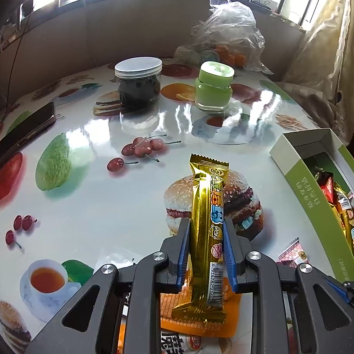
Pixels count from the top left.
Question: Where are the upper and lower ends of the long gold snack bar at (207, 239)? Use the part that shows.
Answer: (210, 154) and (203, 322)

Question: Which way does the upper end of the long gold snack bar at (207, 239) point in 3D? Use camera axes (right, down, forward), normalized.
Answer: [0.13, -0.83, 0.55]

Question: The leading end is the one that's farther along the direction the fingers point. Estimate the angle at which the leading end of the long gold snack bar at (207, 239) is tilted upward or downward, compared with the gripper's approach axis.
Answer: Up by 42°

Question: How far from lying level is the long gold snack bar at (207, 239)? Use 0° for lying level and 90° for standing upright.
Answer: 0°

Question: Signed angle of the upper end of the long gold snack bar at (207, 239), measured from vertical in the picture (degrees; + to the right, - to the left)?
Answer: 2

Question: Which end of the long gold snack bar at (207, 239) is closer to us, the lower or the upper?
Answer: Lower

